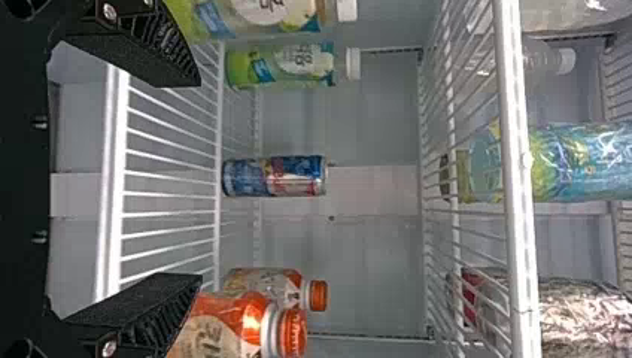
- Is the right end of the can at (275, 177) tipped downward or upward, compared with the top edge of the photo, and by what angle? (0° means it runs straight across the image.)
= Up by 2 deg.
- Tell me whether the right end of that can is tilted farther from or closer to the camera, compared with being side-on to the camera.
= Closer.
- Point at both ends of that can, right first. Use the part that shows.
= (326, 175) and (222, 179)
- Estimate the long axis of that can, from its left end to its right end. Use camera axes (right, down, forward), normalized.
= x=0.98, y=-0.03, z=-0.17
